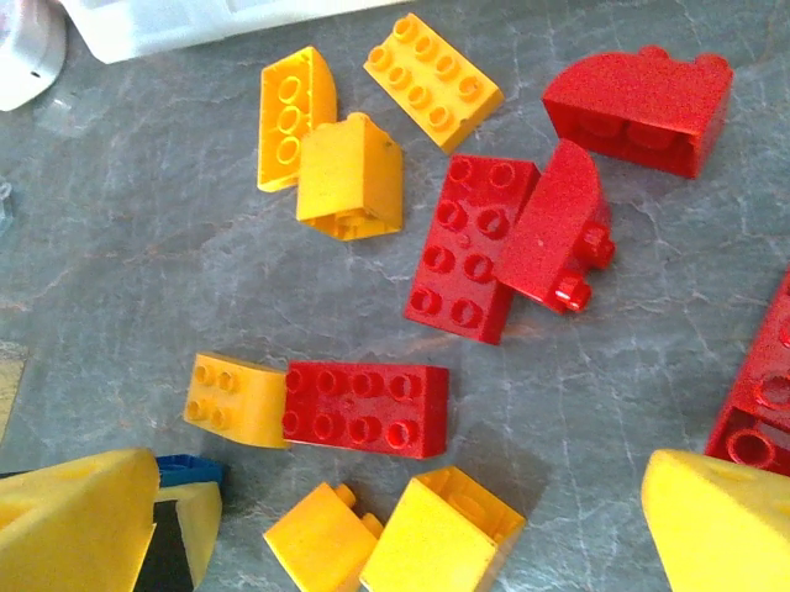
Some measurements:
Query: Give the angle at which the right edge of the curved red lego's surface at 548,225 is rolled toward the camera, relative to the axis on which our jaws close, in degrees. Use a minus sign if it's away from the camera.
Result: 29
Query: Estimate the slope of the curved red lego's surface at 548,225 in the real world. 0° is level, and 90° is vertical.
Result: 0 degrees
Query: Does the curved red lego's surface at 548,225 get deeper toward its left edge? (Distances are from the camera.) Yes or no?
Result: Yes
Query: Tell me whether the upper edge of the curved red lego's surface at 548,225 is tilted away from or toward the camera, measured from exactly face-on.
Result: Away from the camera
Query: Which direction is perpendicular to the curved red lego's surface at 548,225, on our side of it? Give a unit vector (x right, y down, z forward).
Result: (-0.49, -0.18, -0.85)
